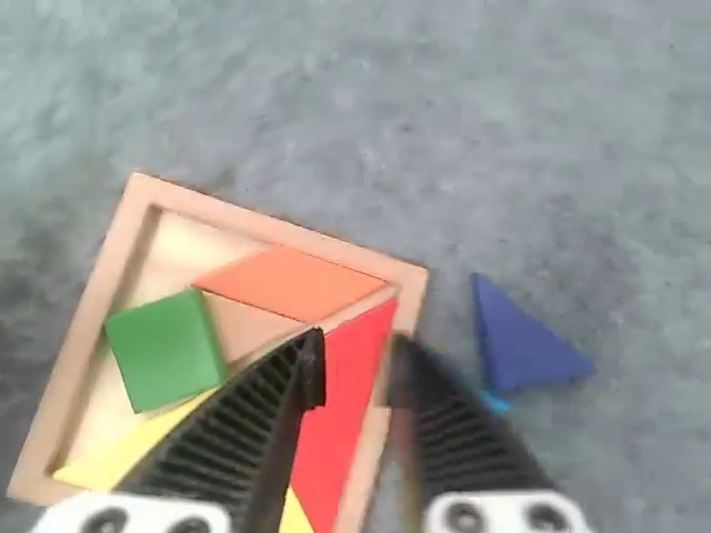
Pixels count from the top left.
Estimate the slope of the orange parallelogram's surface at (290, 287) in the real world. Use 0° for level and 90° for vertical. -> 2°.
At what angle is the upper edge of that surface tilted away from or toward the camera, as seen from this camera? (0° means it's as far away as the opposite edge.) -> 9° away.
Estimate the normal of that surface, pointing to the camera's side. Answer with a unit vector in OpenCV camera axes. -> [0.13, -0.19, -0.97]
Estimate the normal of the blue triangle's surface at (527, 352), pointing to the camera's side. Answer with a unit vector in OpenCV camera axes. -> [0.14, -0.21, -0.97]
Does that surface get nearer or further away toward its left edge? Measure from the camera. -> Nearer.
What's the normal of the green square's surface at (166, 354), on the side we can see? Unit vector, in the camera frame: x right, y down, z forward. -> [0.08, -0.14, -0.99]
